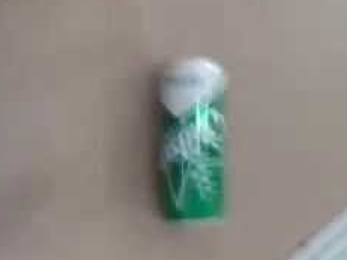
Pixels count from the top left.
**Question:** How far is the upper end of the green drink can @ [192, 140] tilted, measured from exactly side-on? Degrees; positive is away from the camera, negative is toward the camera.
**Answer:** -3

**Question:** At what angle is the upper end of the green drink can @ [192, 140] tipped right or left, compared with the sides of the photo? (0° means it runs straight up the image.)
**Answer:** 0°

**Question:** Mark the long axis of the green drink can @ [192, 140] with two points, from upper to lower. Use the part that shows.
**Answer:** [193, 58] and [193, 222]

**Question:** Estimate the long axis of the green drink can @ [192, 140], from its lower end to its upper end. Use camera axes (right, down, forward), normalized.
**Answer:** [0.01, -1.00, -0.03]

